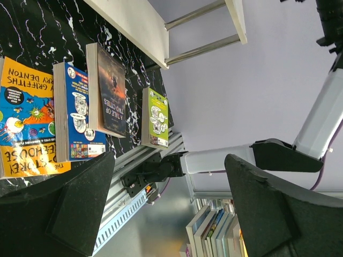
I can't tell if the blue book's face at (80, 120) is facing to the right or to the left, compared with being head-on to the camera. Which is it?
right
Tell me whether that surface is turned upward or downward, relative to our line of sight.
up
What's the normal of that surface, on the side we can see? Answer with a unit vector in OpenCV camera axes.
x=0.96, y=-0.13, z=-0.25
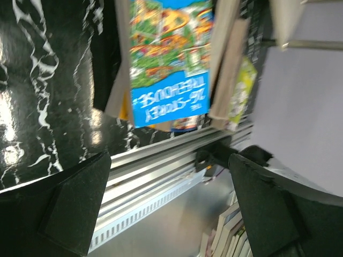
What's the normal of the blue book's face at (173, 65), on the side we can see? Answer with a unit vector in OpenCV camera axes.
x=0.56, y=0.26, z=-0.79
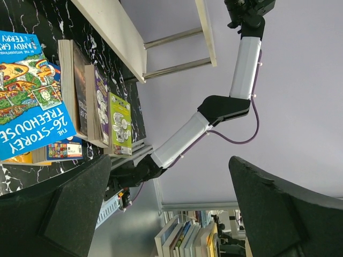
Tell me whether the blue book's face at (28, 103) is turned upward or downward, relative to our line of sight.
up
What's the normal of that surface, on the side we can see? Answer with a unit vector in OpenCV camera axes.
x=0.80, y=-0.18, z=-0.57
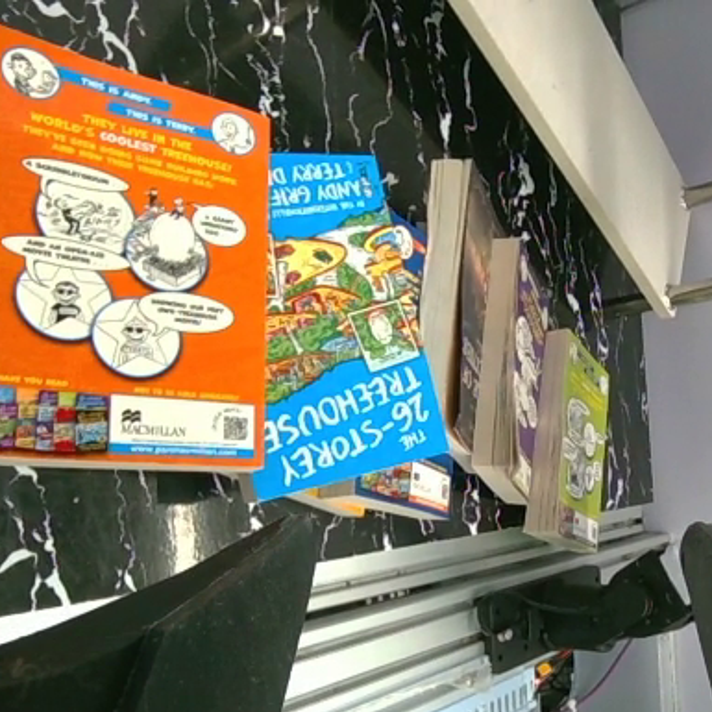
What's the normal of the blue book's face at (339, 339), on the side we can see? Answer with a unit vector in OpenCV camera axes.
x=0.42, y=-0.24, z=-0.88
